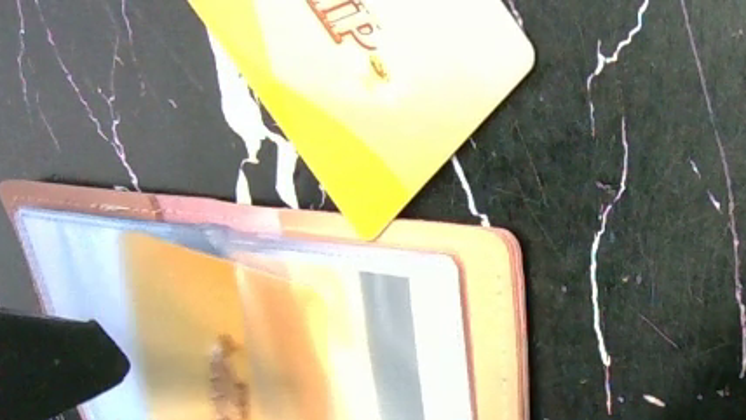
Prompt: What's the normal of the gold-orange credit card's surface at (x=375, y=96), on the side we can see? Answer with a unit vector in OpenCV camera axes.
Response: (-0.70, 0.10, -0.71)

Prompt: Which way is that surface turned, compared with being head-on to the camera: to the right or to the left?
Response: Left.

